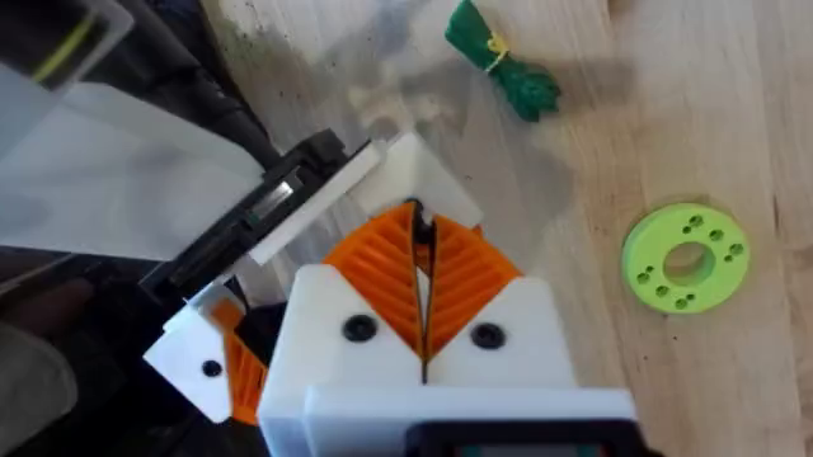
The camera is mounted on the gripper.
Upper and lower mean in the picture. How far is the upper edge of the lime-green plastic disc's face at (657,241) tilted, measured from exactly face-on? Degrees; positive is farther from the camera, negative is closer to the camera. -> -19
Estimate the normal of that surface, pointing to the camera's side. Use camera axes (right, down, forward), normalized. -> (-0.13, 0.29, -0.95)
